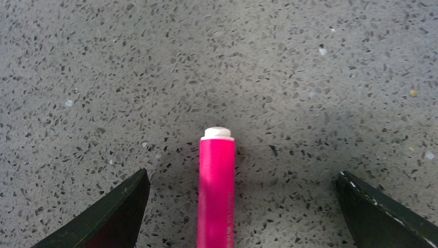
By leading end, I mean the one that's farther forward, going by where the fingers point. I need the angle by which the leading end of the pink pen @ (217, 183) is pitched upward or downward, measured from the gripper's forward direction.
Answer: up by 49 degrees
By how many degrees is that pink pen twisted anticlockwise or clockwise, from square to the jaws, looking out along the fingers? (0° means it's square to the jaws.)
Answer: clockwise by 1 degree
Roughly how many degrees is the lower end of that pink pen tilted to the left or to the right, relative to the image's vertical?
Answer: left by 2 degrees
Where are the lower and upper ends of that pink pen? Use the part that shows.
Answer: (215, 247) and (218, 127)
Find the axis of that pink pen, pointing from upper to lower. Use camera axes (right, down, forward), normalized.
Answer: (-0.03, 0.98, -0.20)
